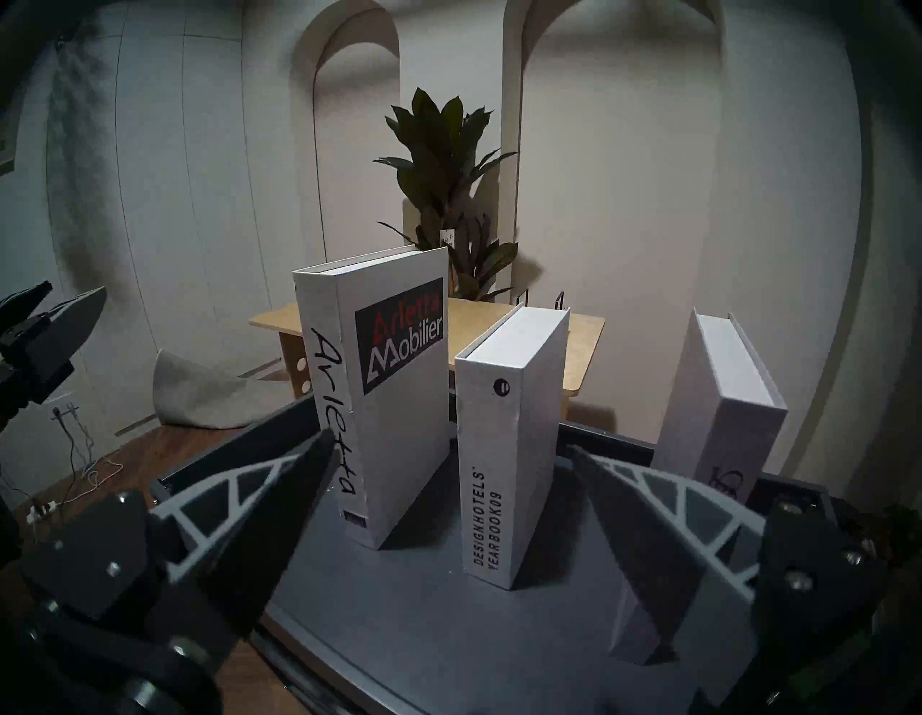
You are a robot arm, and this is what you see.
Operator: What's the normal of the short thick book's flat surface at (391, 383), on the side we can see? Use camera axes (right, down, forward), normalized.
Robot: (0.92, 0.18, -0.36)
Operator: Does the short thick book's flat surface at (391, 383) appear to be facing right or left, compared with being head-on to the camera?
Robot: Right.
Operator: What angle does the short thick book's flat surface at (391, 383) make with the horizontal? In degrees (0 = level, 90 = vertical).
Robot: 88°.
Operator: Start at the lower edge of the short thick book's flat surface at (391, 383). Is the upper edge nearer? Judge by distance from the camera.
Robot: Yes.
